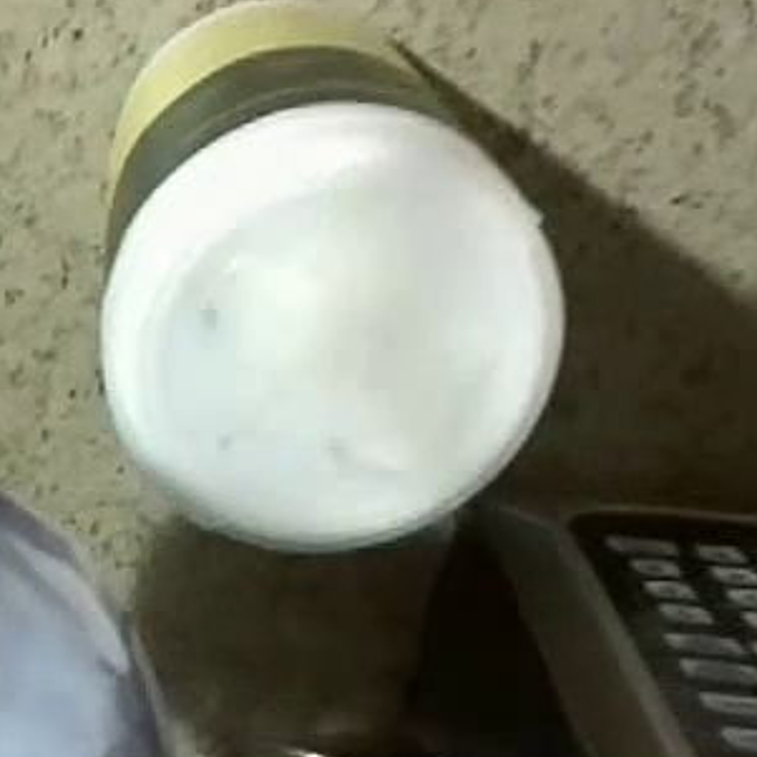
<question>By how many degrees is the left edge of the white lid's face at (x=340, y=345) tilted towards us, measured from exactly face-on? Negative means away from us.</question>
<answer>7</answer>
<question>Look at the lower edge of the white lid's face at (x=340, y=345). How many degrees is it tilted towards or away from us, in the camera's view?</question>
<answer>away by 11 degrees</answer>
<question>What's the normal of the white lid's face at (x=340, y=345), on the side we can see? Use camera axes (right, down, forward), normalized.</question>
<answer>[0.13, 0.21, -0.97]</answer>
